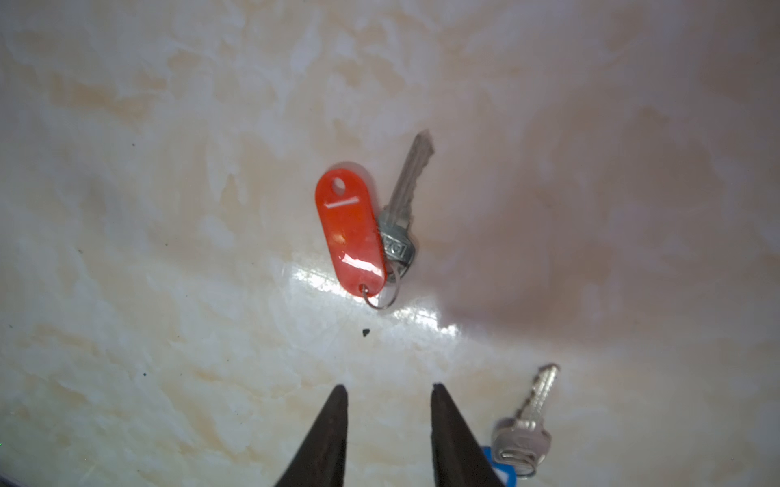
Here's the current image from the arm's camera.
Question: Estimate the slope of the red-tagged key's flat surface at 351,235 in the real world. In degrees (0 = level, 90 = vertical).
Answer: 1 degree

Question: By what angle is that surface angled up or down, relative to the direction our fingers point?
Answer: up by 8 degrees

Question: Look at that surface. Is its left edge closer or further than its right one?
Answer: further

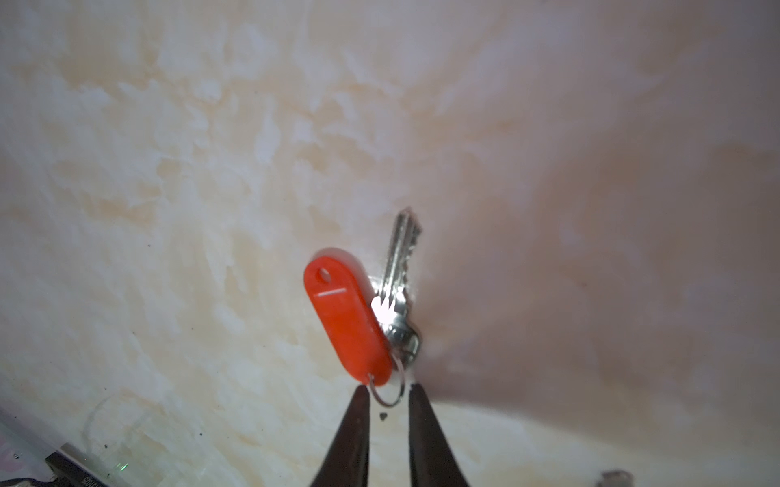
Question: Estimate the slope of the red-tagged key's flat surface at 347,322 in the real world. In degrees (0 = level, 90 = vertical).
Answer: 2 degrees

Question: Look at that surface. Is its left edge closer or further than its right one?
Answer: further

